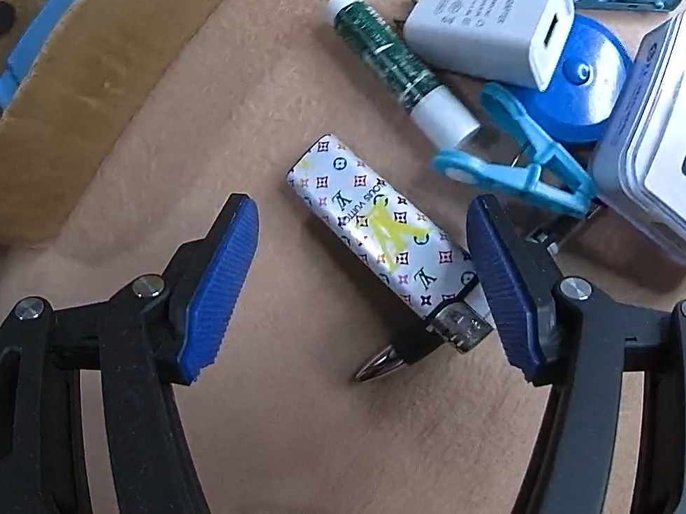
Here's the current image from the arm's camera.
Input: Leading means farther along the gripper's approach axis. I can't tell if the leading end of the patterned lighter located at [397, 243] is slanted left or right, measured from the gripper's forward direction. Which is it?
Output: Left.
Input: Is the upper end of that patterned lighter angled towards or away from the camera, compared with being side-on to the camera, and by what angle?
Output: Away from the camera by 9°.
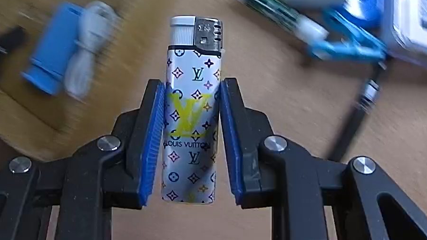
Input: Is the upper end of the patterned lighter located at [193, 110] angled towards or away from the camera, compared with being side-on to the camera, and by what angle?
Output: Towards the camera by 10°.
